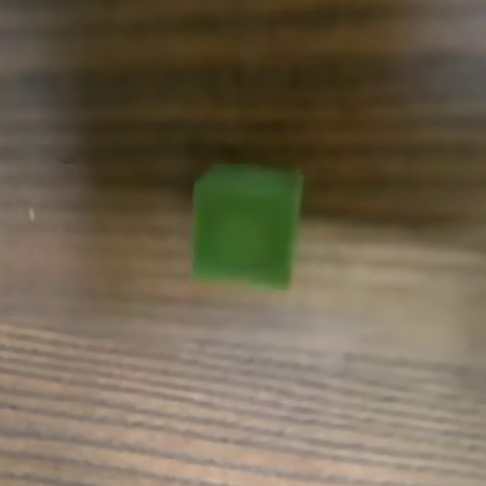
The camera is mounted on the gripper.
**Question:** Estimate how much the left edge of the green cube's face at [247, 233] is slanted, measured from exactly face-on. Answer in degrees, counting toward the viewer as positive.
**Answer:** -7

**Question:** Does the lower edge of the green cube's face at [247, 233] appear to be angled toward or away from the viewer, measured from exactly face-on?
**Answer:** Away

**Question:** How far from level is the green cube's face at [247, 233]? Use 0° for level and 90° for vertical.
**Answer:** 4°

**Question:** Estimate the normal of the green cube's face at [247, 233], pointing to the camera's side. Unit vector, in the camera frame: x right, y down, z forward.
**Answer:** [-0.13, 0.22, -0.97]

